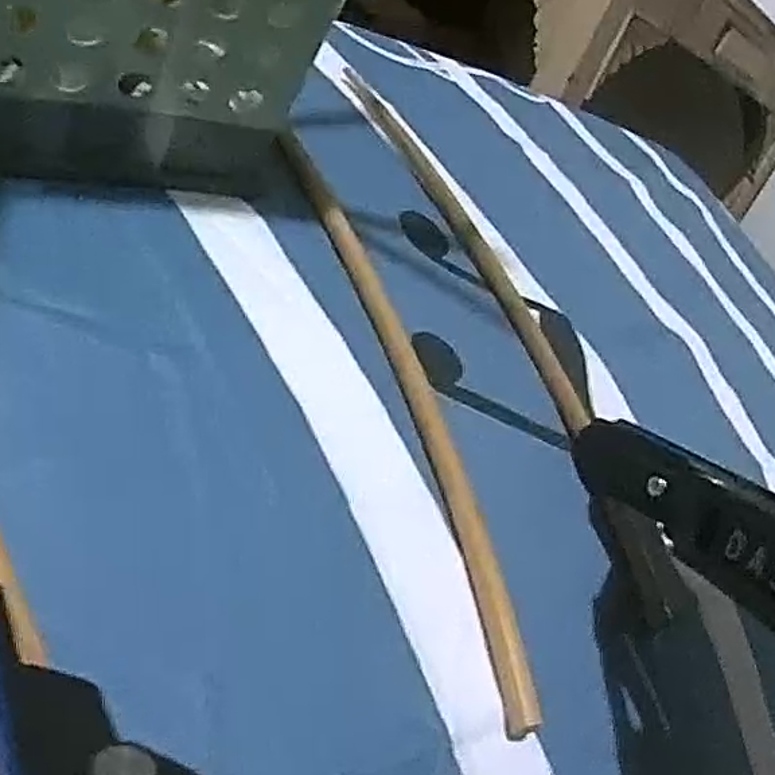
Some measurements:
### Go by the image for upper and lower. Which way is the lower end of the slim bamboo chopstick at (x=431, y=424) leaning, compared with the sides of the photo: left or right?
right

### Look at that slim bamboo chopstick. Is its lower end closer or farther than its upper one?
closer

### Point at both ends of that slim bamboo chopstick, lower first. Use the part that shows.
(x=529, y=736) and (x=284, y=131)

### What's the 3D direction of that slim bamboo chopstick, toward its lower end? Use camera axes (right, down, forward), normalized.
x=0.33, y=0.76, z=-0.56

